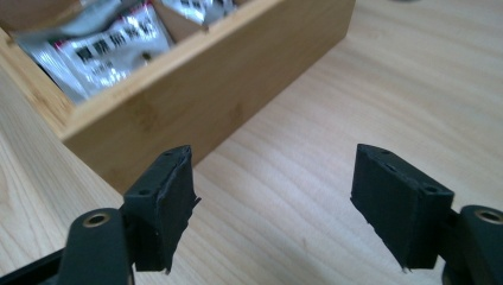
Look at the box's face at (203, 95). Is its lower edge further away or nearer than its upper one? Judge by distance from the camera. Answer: Further away
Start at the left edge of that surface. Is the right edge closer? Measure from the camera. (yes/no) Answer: No
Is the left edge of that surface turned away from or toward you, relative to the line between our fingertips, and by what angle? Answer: 47 deg toward
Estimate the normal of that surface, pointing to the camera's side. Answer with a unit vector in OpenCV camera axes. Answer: (0.73, 0.53, -0.43)
